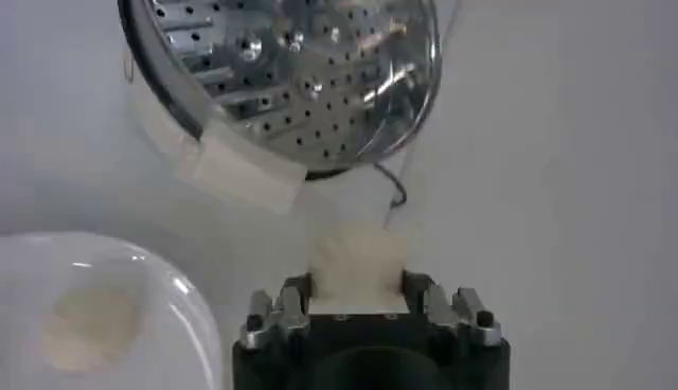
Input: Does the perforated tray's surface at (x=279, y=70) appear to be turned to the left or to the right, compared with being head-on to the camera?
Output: to the right
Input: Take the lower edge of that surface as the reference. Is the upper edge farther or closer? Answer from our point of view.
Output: farther
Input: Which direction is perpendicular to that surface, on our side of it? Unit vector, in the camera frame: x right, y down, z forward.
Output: x=0.54, y=-0.09, z=-0.84
